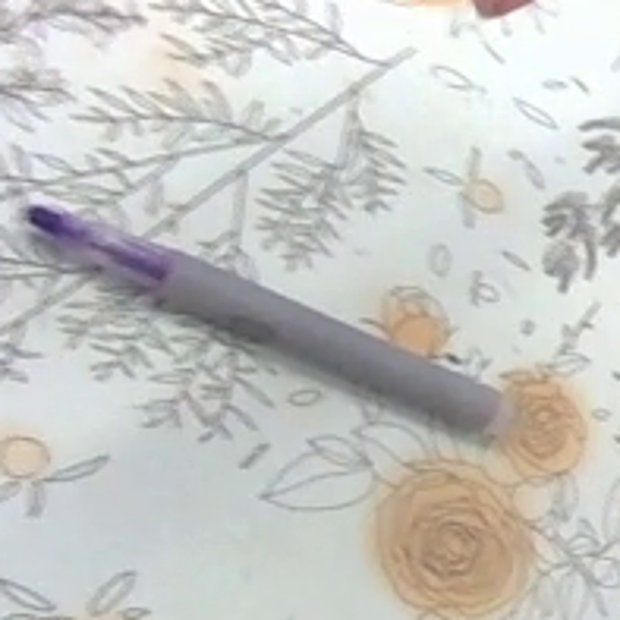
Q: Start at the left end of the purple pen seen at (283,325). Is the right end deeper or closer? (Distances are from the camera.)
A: Deeper.
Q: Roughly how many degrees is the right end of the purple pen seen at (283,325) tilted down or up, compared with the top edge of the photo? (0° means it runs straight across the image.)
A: 24 deg down.
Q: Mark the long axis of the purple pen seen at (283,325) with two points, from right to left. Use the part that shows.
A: (499,419) and (26,213)
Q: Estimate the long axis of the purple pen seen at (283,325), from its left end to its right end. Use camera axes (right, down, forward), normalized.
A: (0.89, 0.41, 0.18)
